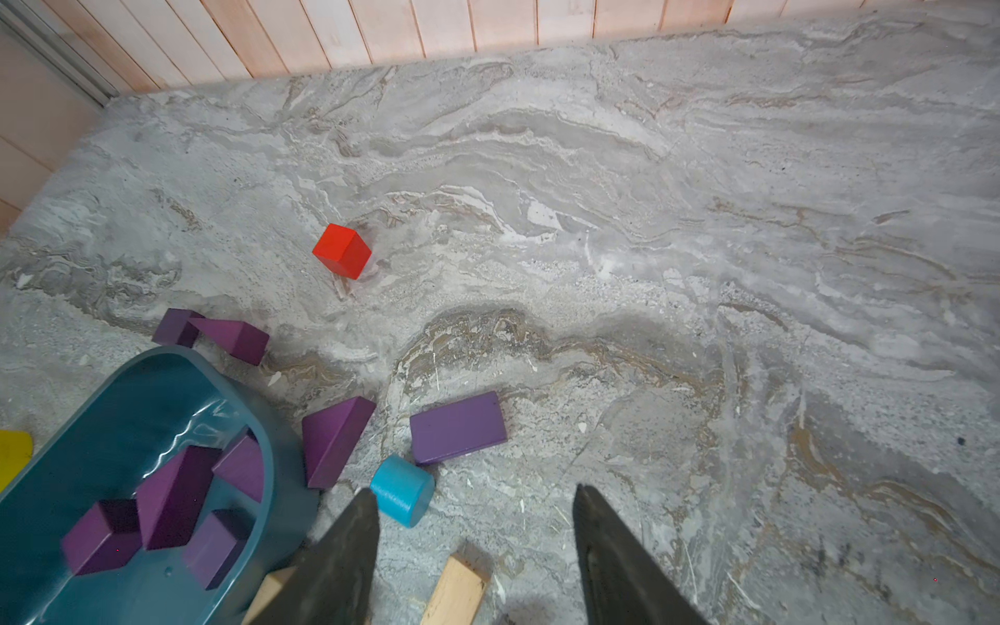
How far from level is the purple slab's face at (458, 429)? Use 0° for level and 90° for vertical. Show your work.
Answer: Normal (right, down, forward): (-0.14, -0.41, -0.90)
Up: (-0.15, -0.42, -0.90)
Result: 1°.
